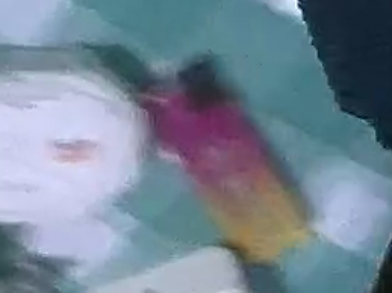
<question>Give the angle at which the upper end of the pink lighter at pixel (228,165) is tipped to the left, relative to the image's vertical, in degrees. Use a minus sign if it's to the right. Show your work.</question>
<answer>Ends: upper (169,74); lower (287,253)
Result: 33</answer>
